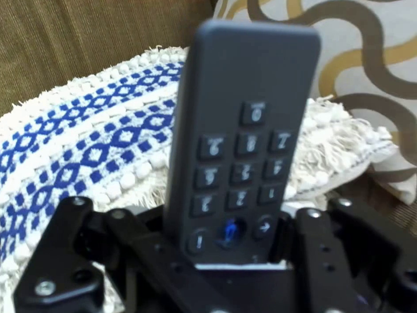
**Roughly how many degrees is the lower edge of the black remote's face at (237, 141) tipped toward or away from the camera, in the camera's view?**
Away by 21 deg

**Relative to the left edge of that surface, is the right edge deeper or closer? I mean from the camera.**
Deeper

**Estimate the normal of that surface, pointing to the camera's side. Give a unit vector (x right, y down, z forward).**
(0.42, 0.36, -0.84)

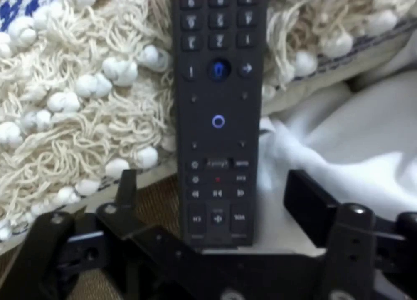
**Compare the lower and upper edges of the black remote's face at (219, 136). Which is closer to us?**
Upper

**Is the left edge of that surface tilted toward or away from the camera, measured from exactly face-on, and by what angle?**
Toward by 6 deg

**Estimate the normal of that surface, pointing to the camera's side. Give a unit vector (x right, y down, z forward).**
(0.08, 0.28, -0.96)

